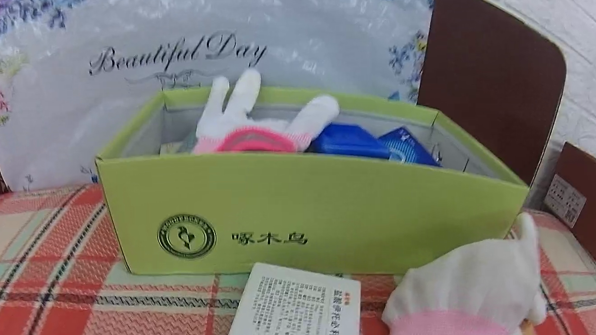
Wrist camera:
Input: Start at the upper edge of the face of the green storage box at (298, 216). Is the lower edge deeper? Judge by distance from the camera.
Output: yep
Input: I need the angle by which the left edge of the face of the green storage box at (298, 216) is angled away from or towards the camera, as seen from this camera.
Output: towards by 7 degrees
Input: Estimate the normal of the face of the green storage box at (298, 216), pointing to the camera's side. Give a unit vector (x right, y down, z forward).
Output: x=0.10, y=0.47, z=-0.88
